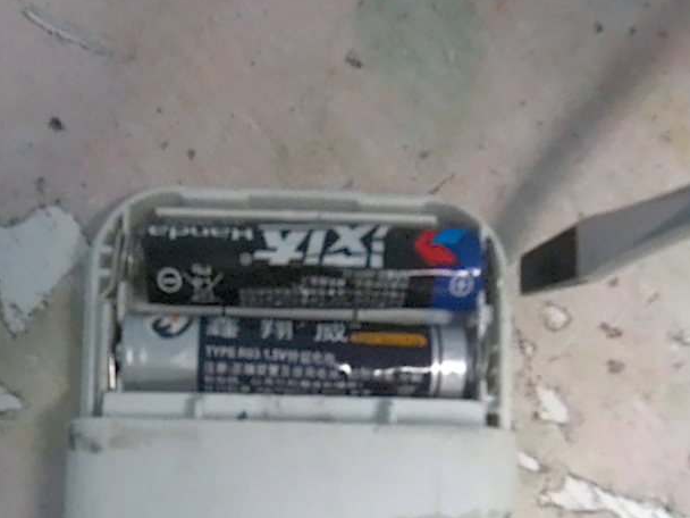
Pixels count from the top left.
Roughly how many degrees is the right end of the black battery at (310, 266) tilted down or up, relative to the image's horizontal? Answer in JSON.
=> {"direction": "down", "degrees": 1}
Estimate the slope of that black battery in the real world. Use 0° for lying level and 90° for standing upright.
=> 1°
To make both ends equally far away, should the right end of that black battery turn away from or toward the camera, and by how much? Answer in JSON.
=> {"turn": "toward", "degrees": 3}
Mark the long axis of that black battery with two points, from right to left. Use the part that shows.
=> (483, 271) and (139, 262)
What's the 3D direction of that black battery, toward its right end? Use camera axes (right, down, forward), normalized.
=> (1.00, 0.03, 0.09)
